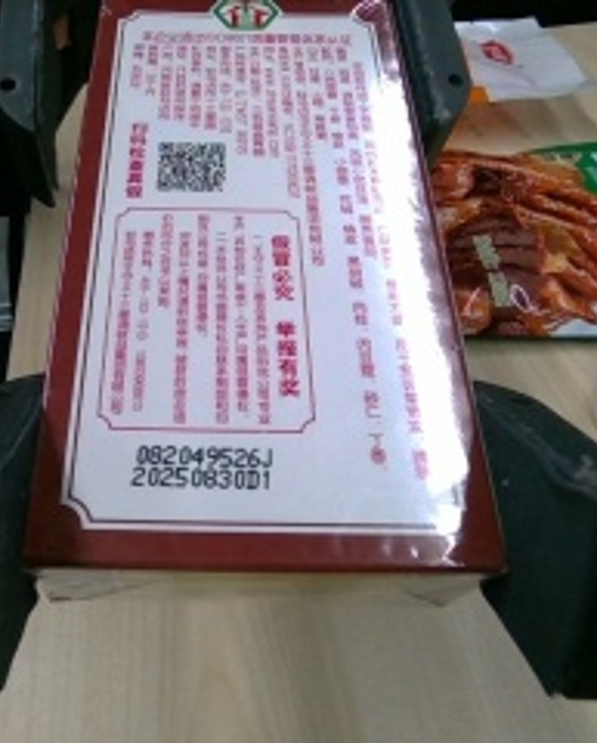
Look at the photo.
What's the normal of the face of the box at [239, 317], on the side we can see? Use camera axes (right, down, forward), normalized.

[0.15, -0.47, -0.87]

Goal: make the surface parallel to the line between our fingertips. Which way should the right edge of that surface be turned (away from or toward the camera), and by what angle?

0 deg

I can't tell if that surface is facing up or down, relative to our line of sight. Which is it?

Up

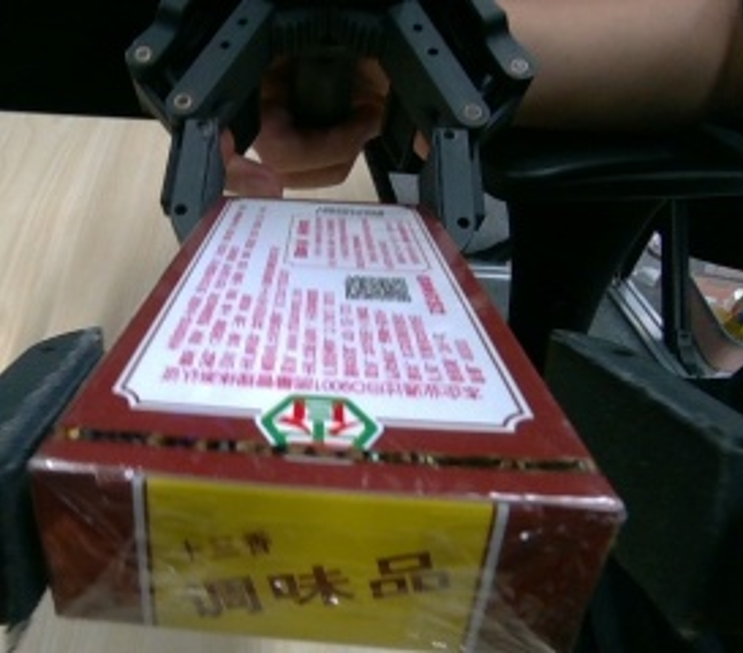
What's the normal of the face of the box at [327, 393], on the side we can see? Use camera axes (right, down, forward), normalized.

[0.10, -0.87, -0.48]

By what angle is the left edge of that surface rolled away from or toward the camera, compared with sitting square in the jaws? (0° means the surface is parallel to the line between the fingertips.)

1 deg toward

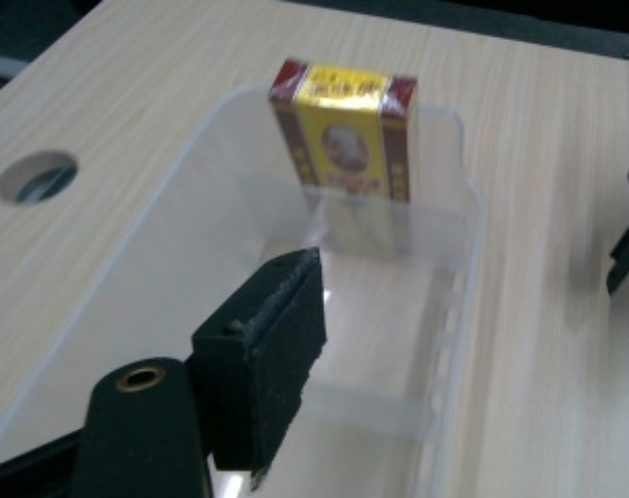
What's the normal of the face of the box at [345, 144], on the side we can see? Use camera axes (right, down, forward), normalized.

[-0.29, 0.85, -0.44]

